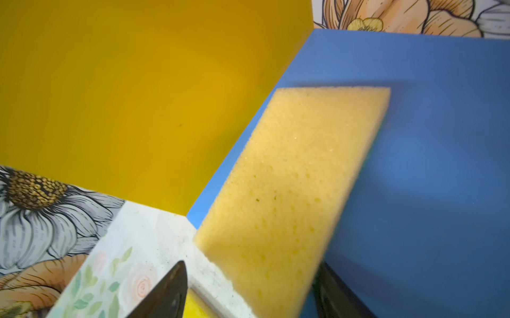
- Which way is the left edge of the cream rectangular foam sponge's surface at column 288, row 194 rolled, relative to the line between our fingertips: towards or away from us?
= away
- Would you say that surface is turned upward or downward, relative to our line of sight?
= up
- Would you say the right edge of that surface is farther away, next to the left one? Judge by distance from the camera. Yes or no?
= no
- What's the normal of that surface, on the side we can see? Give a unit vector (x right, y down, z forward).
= (-0.37, -0.43, -0.82)
